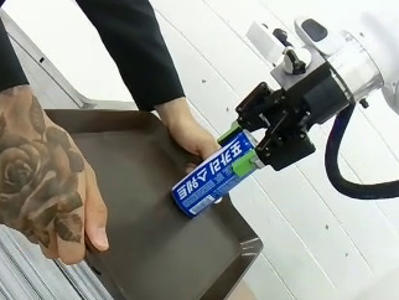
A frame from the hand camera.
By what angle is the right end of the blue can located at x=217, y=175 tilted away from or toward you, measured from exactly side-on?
Toward me by 20°.
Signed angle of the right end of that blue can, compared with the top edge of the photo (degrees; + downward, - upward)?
-38
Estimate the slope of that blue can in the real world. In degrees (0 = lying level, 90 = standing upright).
88°.
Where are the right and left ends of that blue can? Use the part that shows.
x=256, y=144 and x=178, y=206
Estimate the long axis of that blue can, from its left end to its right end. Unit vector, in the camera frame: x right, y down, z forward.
[0.72, -0.61, -0.33]
